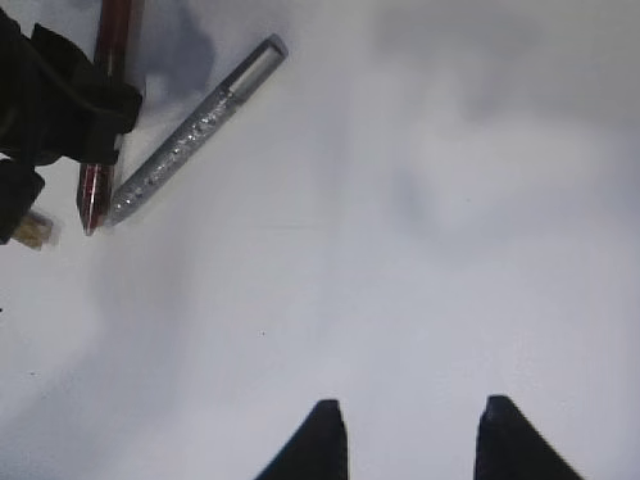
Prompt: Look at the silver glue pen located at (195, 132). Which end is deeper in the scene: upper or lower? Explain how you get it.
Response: Ends: lower (104, 223); upper (283, 44)
Axis, upper to lower (right, down, forward): x=-0.71, y=0.63, z=0.32
Result: Lower

